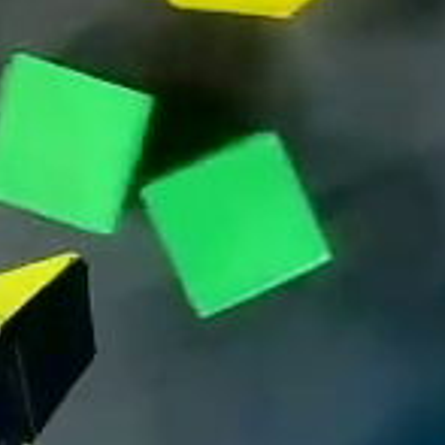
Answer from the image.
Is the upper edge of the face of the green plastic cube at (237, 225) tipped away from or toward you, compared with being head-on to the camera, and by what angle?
Toward by 10 degrees

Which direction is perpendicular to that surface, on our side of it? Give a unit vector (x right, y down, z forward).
(0.04, 0.16, -0.99)

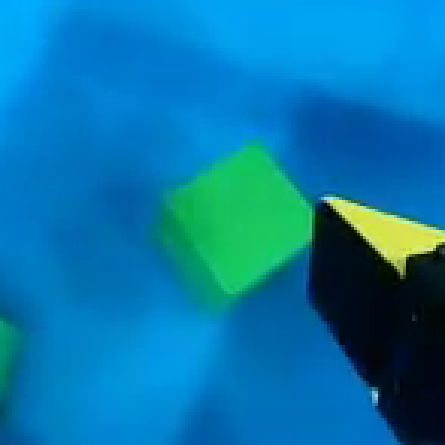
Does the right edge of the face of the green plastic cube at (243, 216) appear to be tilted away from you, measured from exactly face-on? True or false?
True

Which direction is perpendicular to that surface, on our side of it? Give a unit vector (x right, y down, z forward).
(0.13, -0.16, -0.98)

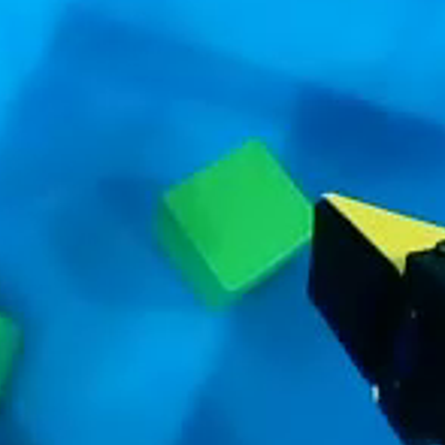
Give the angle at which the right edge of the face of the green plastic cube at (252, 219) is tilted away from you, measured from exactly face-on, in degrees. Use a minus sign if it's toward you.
17

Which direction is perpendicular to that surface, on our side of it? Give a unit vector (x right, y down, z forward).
(0.25, -0.16, -0.95)

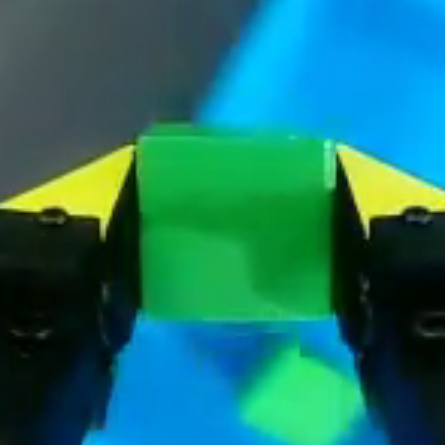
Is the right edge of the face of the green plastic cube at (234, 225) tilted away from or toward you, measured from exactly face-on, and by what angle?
Toward by 4 degrees

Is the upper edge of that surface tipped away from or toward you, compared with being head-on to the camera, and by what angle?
Toward by 6 degrees

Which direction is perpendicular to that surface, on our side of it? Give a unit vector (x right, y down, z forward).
(-0.08, 0.10, -0.99)

